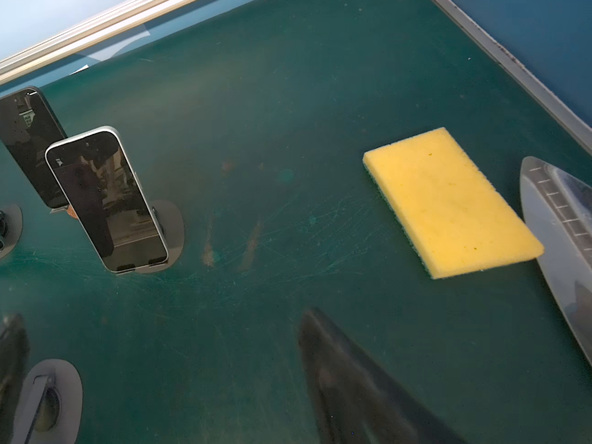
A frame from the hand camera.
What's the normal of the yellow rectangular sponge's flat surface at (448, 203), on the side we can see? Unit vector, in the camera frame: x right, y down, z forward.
(-0.03, -0.33, -0.94)
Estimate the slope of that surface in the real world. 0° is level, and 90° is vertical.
2 degrees
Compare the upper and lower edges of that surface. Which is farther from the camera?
Upper
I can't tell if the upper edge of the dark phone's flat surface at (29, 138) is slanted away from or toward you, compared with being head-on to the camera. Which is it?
Toward
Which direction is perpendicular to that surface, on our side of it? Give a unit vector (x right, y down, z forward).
(0.31, 0.68, -0.66)
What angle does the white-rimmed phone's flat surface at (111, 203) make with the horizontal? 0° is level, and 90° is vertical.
62 degrees
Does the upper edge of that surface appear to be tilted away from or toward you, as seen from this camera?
Toward
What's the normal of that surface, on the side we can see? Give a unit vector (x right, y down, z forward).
(0.27, 0.62, -0.73)
